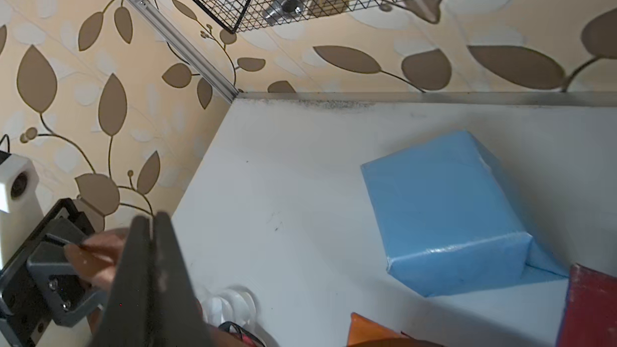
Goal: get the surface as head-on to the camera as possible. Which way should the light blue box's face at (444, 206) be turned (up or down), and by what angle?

turn it down by 27 degrees

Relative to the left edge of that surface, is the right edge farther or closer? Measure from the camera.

closer

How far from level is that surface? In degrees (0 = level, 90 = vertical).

1 degree

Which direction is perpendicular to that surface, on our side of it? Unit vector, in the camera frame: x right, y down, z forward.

[-0.53, -0.48, -0.70]

